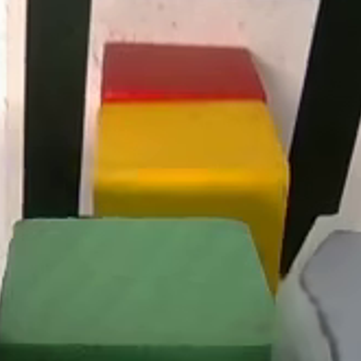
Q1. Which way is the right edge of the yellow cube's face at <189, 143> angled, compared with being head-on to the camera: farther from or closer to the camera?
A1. Farther

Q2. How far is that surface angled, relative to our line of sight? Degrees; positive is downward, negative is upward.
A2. -66

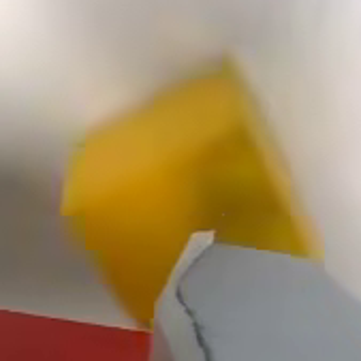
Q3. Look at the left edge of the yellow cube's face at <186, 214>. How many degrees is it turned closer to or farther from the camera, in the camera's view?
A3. Closer by 2 degrees

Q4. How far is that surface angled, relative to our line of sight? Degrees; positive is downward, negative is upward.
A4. 25

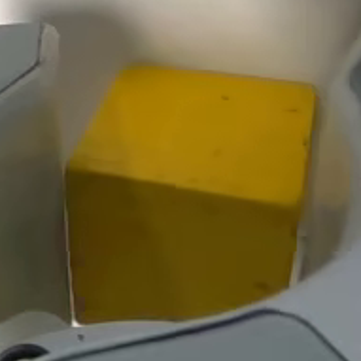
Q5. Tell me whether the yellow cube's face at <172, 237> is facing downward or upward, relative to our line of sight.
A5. Down

